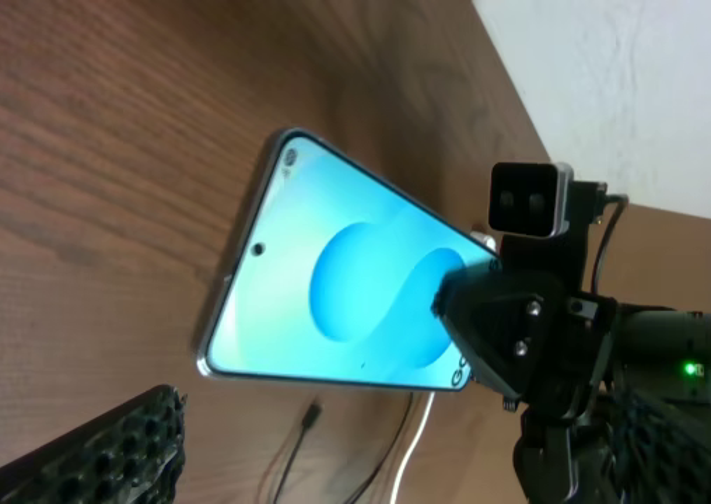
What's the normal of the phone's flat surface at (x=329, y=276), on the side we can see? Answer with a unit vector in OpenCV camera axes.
(0.69, 0.22, -0.69)
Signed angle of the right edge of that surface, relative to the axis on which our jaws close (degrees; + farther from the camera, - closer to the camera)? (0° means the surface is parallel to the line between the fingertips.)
48
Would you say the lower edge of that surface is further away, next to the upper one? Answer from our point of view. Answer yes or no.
Yes
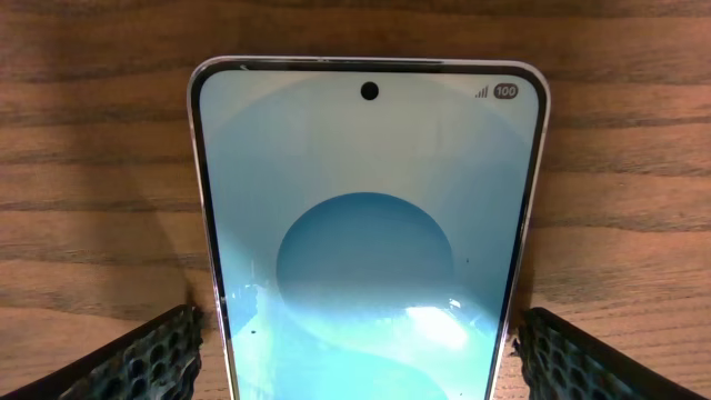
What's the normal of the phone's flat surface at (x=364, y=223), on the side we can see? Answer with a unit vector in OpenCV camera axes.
(0.02, 0.33, -0.95)
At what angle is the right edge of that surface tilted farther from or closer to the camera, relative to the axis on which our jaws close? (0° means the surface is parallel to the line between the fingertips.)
2° farther from the camera
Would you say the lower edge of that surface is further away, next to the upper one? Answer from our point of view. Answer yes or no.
Yes
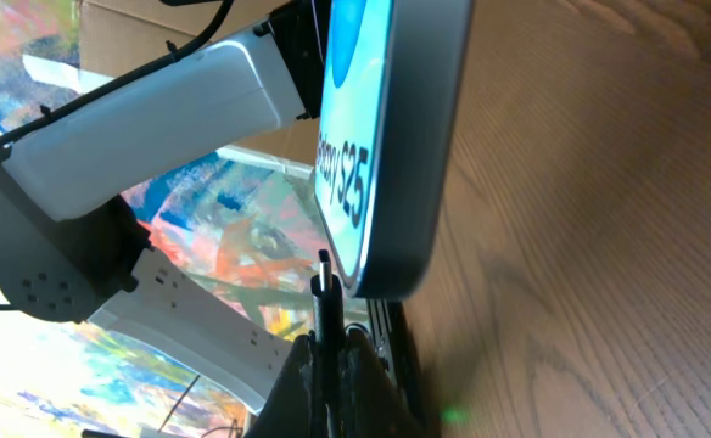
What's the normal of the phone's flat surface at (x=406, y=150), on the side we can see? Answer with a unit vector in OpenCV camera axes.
(0.05, 0.24, -0.97)
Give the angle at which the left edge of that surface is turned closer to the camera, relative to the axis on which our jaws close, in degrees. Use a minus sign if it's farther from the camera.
-2
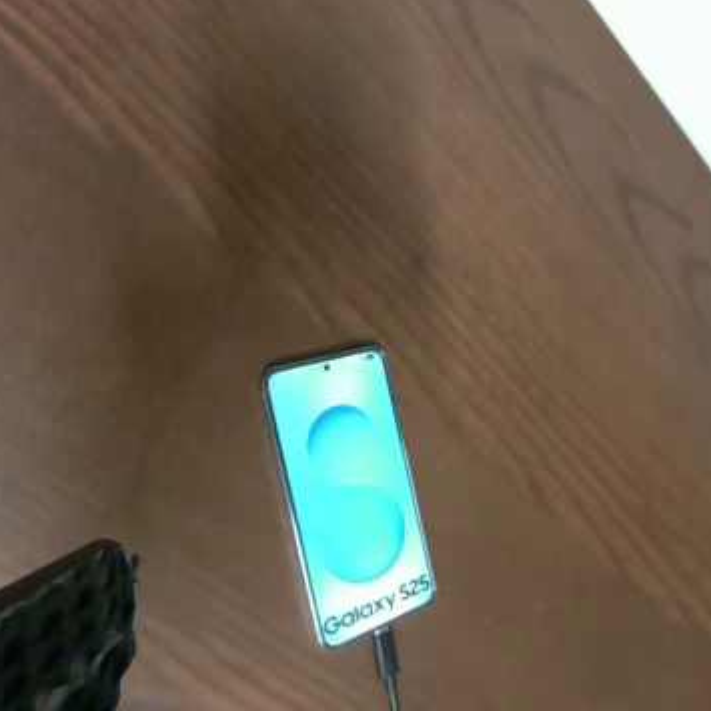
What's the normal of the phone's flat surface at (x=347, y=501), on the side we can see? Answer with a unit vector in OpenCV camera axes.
(0.43, -0.09, -0.90)
